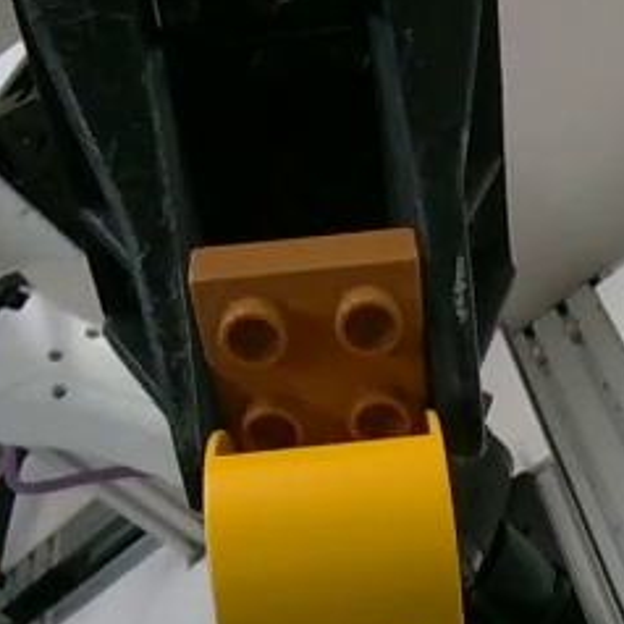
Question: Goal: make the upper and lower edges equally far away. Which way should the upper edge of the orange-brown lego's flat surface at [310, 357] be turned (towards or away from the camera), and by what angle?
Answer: Turn it away from the camera by 20°

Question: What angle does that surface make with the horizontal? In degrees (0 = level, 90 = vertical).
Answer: 80°

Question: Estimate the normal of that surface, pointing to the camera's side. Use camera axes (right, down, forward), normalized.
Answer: [0.01, 0.30, -0.95]

